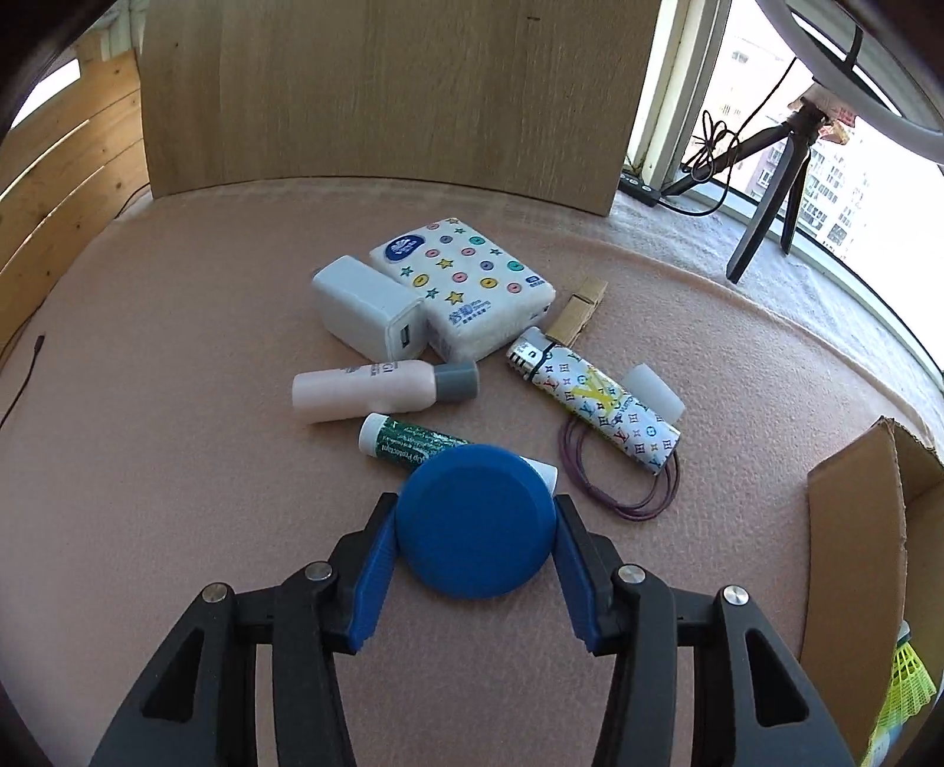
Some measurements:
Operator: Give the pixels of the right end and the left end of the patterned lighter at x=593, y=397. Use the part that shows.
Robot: x=669, y=458 and x=514, y=340
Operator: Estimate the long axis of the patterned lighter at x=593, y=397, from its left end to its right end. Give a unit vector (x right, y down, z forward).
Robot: (0.74, 0.58, -0.36)
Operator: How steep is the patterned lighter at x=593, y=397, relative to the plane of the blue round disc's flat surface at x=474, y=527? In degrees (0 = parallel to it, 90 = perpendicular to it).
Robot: 14 deg
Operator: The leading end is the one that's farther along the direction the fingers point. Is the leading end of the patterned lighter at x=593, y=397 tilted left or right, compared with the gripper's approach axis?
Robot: left
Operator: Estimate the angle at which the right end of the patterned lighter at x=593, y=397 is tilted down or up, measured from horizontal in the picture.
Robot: down by 37 deg
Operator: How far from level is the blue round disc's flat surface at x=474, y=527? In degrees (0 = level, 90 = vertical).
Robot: 28 deg
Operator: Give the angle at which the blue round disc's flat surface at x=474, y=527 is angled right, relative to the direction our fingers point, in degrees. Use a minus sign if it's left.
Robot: -4
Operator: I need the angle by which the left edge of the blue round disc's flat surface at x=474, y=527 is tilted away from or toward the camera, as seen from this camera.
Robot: away from the camera by 3 deg
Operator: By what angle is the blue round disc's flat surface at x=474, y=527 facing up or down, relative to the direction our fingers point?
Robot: up by 17 deg
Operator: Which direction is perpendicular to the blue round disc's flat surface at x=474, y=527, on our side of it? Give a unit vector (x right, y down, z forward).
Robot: (-0.06, -0.11, -0.99)
